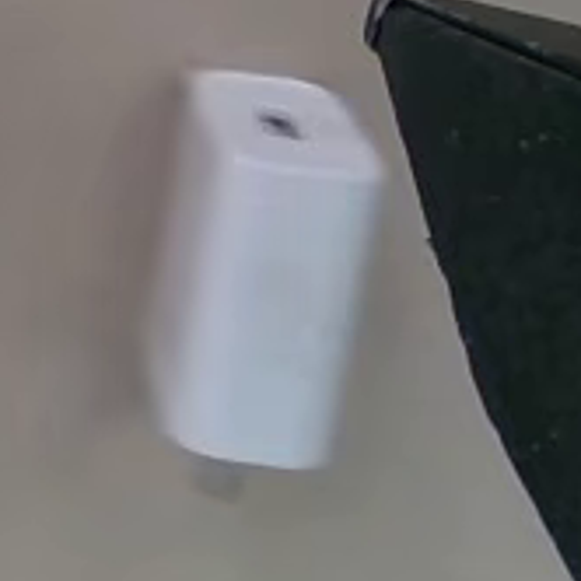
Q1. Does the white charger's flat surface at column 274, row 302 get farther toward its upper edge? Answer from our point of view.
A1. No

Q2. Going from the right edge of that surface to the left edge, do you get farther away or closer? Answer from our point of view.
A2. Closer

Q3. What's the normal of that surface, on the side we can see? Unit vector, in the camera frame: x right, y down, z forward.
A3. x=0.20, y=0.48, z=-0.86

